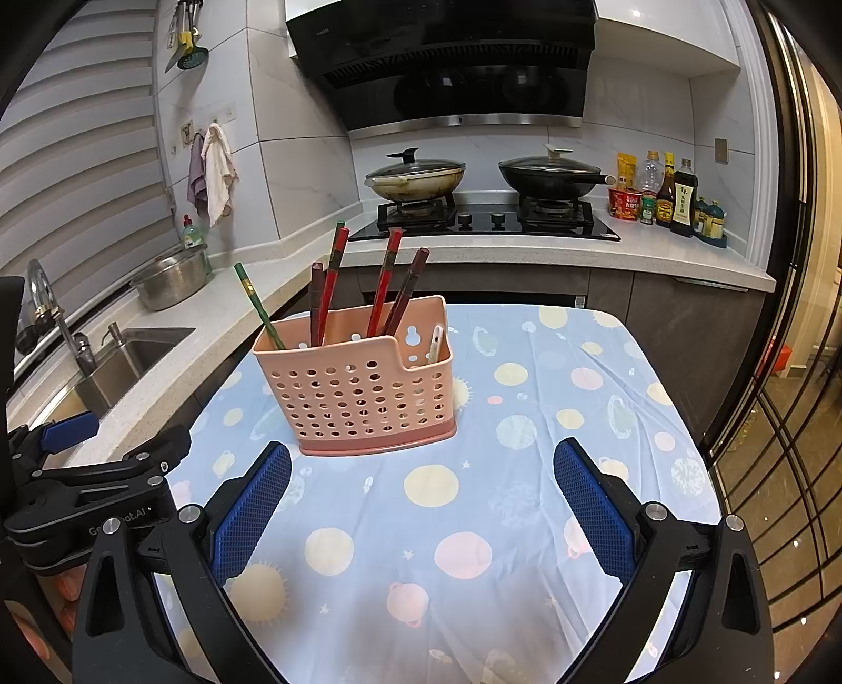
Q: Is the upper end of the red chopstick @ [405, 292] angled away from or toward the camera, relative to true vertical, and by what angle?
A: Toward by 6°.
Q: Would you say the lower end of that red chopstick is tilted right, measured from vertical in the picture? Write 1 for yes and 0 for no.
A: 0
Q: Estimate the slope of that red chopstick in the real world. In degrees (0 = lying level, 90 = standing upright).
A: 62°.
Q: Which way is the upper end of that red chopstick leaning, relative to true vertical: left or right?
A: Right.
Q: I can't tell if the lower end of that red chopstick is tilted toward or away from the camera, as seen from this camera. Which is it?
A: Away.
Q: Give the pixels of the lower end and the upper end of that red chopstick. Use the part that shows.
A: [386, 336] and [425, 247]
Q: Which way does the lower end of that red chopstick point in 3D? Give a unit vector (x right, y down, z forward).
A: [-0.38, 0.75, 0.54]
